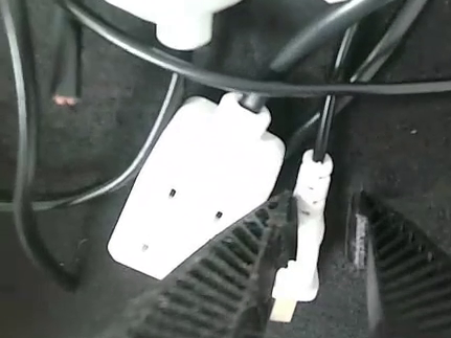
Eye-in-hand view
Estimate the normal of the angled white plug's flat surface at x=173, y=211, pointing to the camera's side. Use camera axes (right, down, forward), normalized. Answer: (-0.26, 0.40, -0.88)
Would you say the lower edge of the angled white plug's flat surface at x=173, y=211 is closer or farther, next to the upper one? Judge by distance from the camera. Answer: farther
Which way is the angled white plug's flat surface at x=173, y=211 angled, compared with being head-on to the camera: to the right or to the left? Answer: to the left
